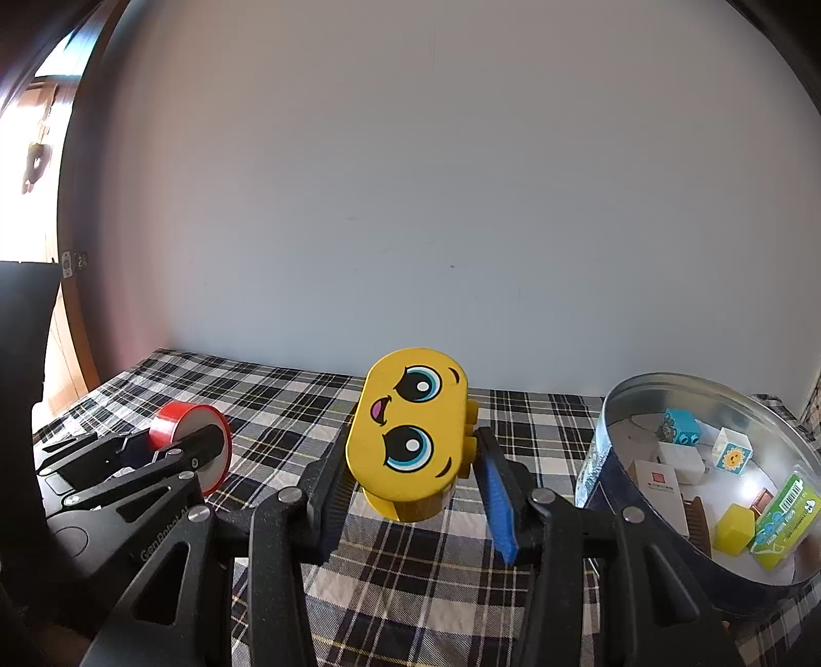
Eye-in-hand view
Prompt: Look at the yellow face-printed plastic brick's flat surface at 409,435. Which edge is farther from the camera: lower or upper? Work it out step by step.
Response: Normal (right, down, forward): (-0.04, -0.67, -0.74)
Result: upper

